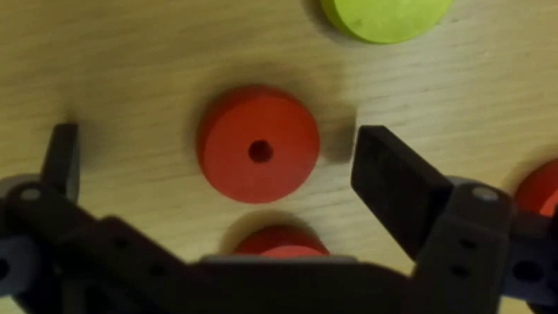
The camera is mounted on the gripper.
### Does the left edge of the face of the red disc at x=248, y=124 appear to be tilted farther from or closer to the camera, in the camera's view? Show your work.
Normal (right, down, forward): (0.27, 0.43, -0.86)
Result: Closer.

